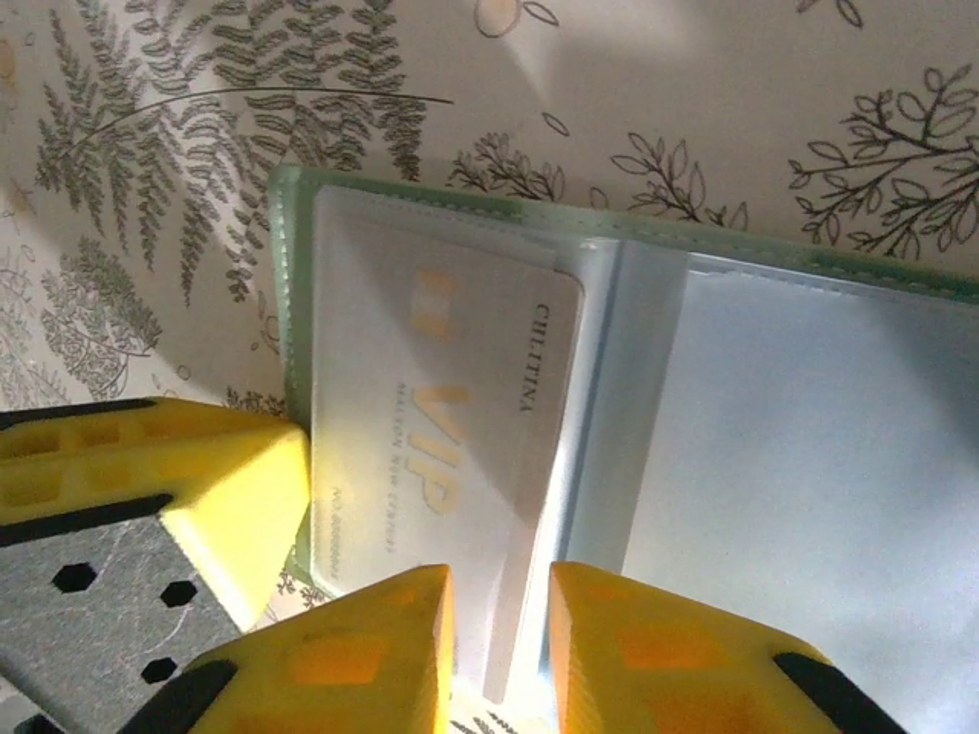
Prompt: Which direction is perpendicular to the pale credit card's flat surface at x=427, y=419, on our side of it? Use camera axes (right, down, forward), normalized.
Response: (-0.55, 0.23, -0.80)

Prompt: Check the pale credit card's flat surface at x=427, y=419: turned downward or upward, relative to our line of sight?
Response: downward

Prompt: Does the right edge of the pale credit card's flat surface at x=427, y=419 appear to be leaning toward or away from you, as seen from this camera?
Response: toward me

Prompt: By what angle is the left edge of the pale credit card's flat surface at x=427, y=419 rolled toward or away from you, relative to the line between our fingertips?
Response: away from me by 33 degrees

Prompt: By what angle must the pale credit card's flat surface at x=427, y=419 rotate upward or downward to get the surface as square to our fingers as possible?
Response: turn it downward by 10 degrees

